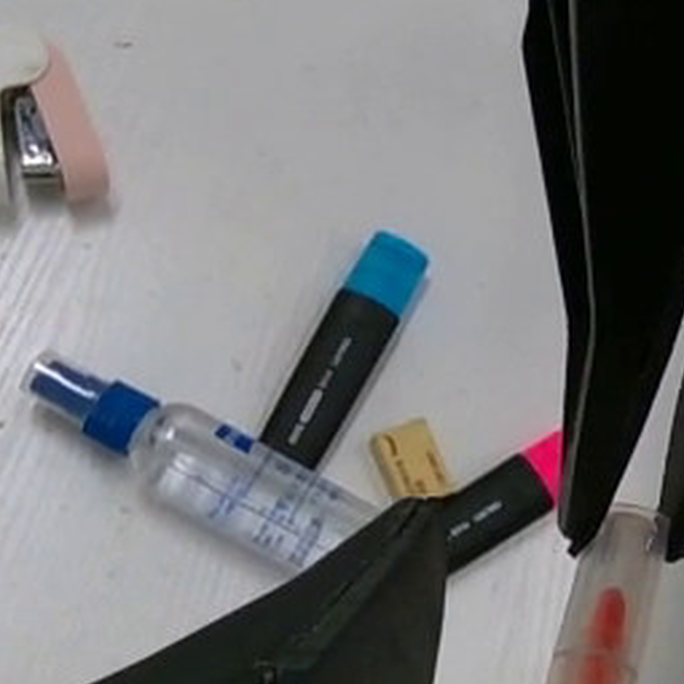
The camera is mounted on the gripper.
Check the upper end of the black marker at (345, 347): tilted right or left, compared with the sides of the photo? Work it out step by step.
Ends: upper (405, 241); lower (285, 456)
Result: Right.

